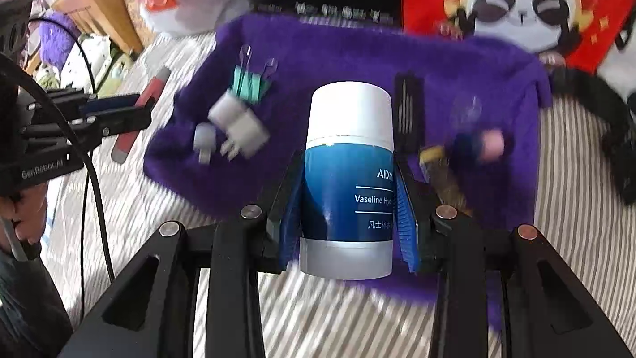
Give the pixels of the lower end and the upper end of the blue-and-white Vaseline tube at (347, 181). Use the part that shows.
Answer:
(344, 279) and (350, 81)
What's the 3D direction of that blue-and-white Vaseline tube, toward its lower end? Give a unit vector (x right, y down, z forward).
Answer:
[-0.06, 0.99, -0.12]
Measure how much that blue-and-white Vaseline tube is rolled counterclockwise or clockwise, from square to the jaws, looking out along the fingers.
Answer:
2° clockwise
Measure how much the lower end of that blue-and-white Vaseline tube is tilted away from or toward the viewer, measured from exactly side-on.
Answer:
7° toward the viewer
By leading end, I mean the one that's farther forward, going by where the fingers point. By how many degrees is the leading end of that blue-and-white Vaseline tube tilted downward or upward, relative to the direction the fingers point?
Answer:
49° upward
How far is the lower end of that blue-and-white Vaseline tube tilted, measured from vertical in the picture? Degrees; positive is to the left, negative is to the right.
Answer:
2
